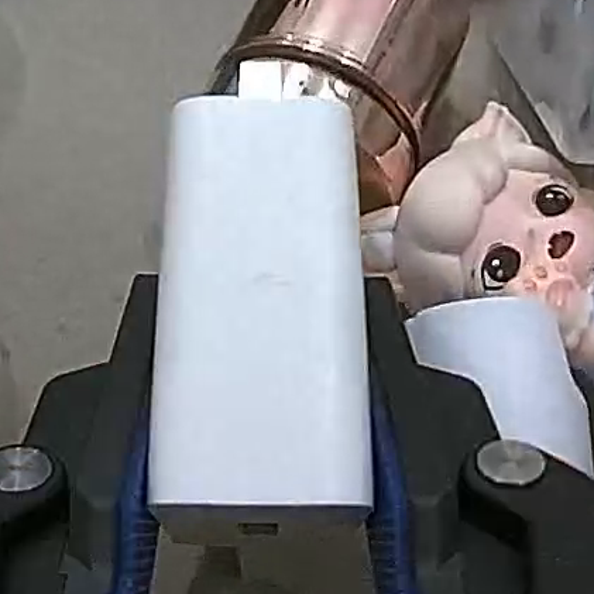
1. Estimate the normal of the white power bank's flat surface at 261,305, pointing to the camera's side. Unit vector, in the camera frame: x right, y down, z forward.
x=0.01, y=-0.40, z=-0.92
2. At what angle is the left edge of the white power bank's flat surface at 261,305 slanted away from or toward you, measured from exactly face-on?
away by 2°
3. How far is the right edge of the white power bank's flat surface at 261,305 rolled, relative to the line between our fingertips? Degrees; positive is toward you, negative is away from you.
2
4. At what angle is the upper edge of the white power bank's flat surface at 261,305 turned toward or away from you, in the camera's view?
away by 23°
